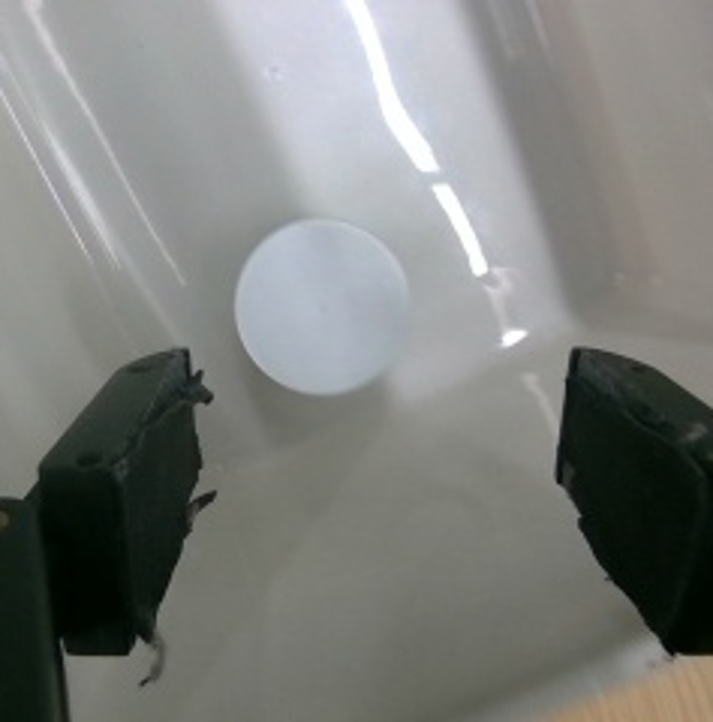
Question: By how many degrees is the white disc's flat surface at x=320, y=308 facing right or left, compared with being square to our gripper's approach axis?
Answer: 2° right

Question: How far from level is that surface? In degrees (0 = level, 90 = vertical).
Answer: 5°

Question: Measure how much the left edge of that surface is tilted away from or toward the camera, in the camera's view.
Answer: 2° toward the camera

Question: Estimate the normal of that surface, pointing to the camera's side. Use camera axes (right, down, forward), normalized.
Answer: (0.09, 0.15, -0.98)

